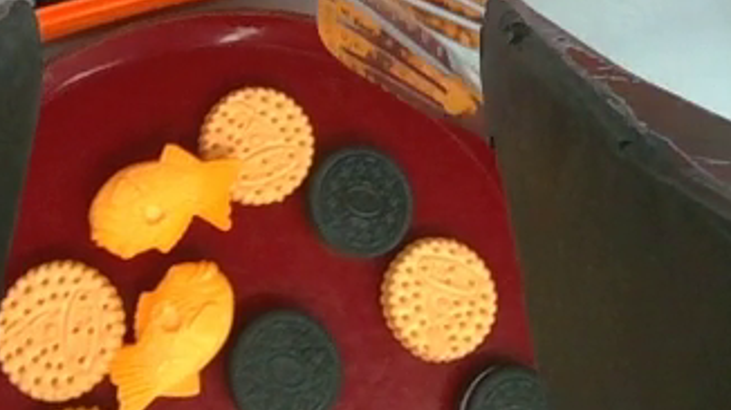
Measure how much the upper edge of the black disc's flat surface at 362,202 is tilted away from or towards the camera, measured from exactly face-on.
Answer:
6° away from the camera
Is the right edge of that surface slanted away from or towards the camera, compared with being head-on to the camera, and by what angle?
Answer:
19° away from the camera
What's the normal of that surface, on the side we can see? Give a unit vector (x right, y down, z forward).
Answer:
[0.32, -0.09, -0.94]
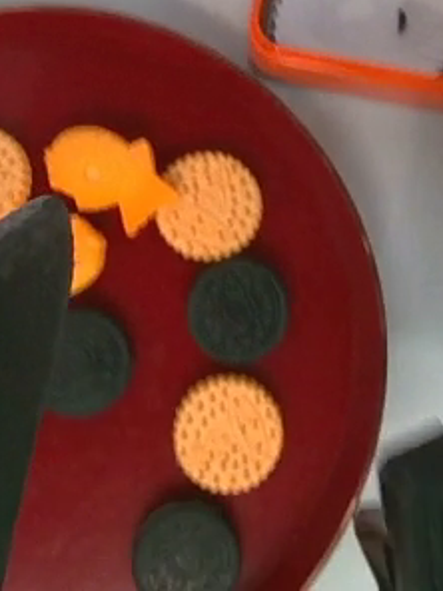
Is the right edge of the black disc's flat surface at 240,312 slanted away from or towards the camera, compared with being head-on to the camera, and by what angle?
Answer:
2° away from the camera
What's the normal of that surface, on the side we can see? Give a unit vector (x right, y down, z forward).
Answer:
[0.01, 0.07, -1.00]
